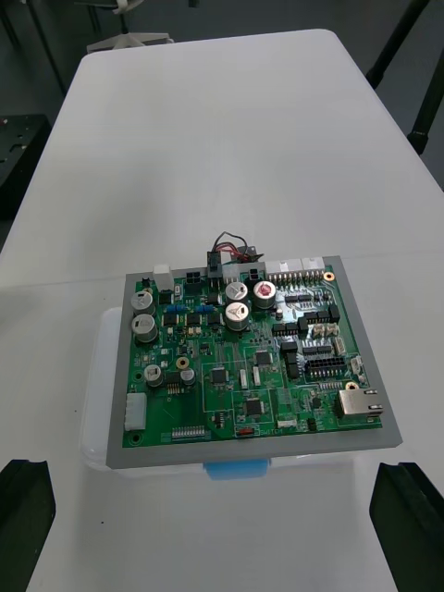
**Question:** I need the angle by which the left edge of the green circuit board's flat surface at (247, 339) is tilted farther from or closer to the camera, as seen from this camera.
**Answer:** 0°.

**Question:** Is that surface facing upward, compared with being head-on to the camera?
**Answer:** Yep.

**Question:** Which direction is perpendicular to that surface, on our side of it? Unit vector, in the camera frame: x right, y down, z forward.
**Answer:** [-0.06, -0.57, -0.82]

